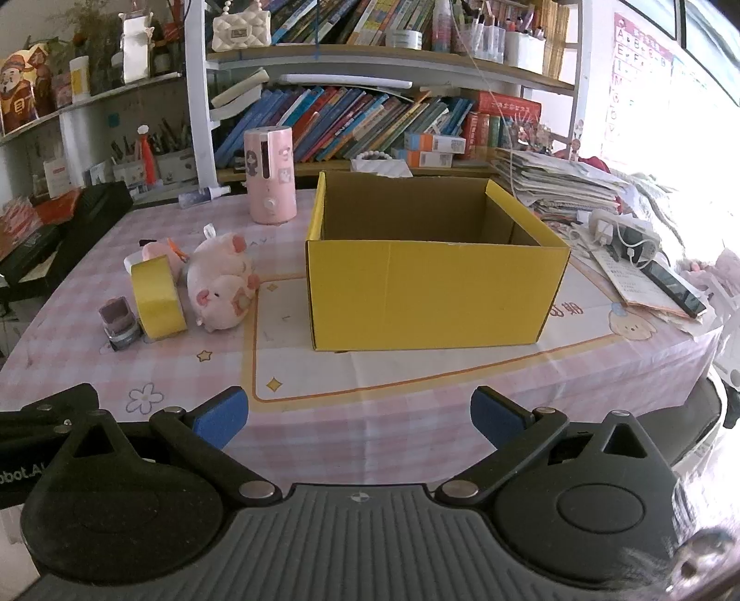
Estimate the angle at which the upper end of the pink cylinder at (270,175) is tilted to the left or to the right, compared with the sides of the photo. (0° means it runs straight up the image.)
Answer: 3 degrees left
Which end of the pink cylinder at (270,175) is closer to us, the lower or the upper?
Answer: upper
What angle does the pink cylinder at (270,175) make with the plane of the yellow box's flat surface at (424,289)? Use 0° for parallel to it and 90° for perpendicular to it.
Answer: 1 degree
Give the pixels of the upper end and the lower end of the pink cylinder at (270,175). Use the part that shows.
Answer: (268,126) and (273,224)
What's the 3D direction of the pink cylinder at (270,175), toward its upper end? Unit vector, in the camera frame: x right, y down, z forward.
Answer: x=0.06, y=-0.81, z=-0.58
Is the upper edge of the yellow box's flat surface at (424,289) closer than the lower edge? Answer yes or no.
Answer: yes
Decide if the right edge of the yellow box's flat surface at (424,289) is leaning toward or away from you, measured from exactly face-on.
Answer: away
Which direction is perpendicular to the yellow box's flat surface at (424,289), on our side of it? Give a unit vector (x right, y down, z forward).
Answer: x=0.07, y=0.59, z=-0.80
